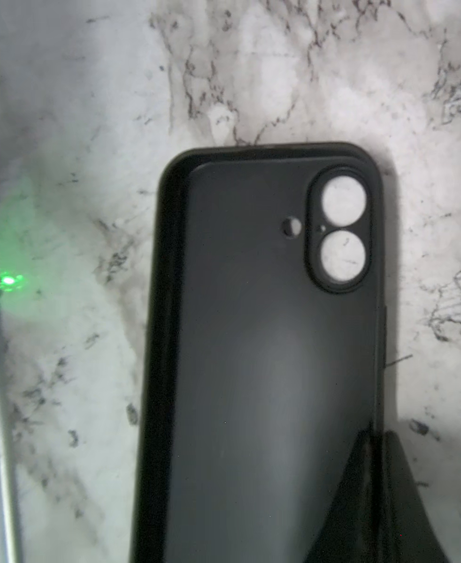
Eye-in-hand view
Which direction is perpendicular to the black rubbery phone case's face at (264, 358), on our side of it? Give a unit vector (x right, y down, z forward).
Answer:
(-0.49, -0.08, -0.87)
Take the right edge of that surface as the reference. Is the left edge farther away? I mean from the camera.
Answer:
yes
